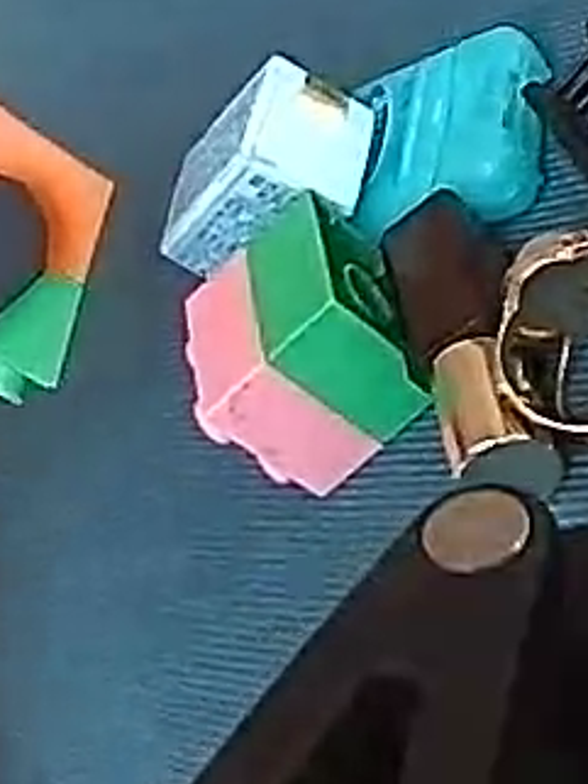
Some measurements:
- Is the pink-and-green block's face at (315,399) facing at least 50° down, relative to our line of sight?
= Nope.
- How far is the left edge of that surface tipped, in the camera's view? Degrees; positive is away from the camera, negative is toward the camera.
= -3
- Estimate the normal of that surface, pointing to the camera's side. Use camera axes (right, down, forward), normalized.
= [0.03, 0.66, -0.75]
